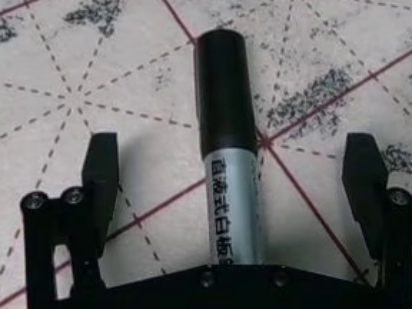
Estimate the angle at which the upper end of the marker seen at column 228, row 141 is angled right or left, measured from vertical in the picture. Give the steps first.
Ends: upper column 219, row 29; lower column 237, row 265
Result: Left by 4°
